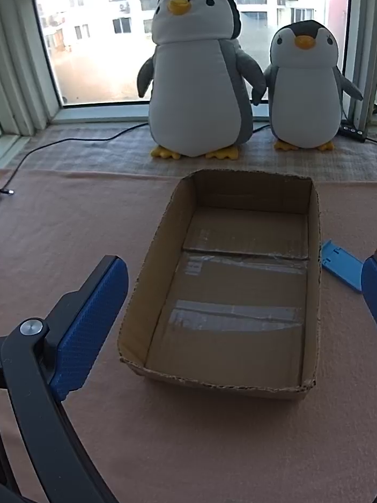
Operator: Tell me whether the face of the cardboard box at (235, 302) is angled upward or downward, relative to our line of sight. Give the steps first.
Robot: Normal (right, down, forward): x=-0.16, y=-0.59, z=-0.79
Result: up
